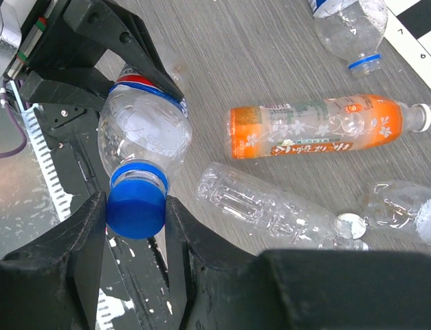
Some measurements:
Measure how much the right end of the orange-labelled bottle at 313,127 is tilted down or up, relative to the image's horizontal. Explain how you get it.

Ends: right 430,116; left 226,135
Result: Up by 5°

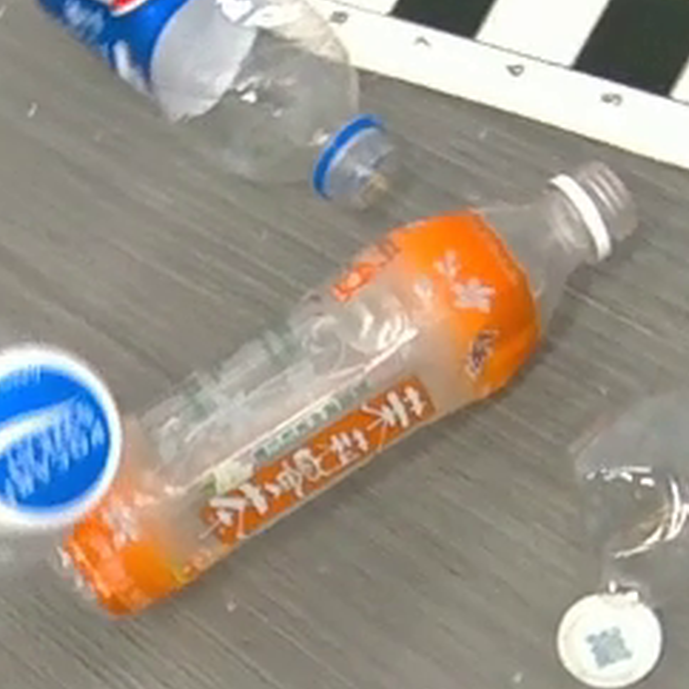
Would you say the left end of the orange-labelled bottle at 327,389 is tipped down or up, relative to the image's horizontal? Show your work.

Ends: left 72,577; right 618,175
Result: Down

